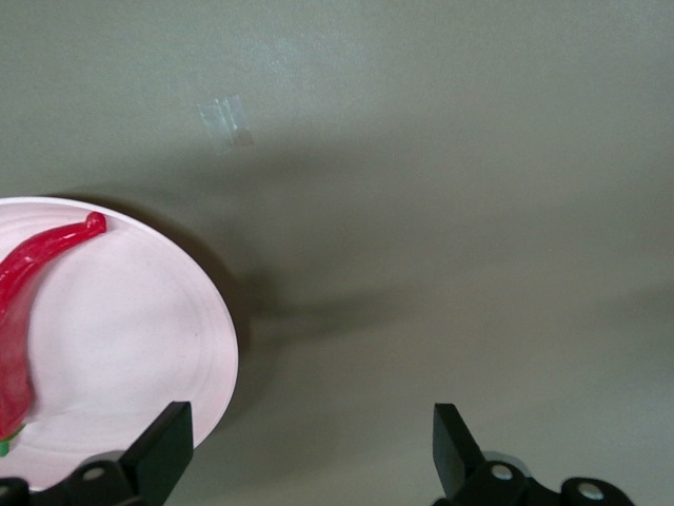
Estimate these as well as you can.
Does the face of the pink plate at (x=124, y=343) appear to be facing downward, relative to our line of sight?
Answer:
yes
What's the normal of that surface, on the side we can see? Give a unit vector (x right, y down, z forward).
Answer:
x=0.15, y=0.30, z=-0.94
